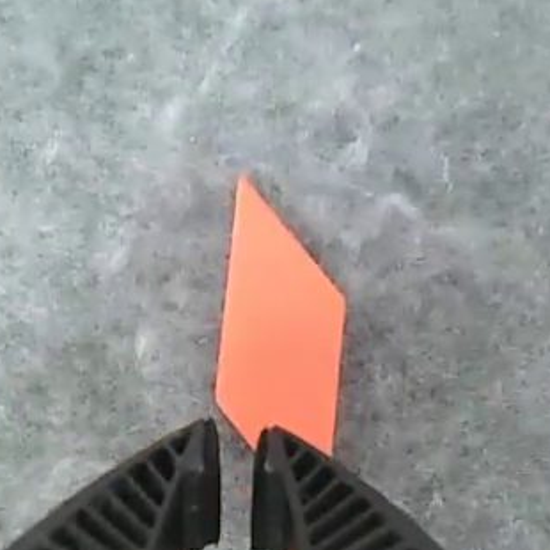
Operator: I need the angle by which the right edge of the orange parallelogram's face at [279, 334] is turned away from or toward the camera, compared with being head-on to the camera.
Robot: 3° away
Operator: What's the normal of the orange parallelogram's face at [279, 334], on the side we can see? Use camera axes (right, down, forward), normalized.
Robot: (0.05, -0.19, -0.98)
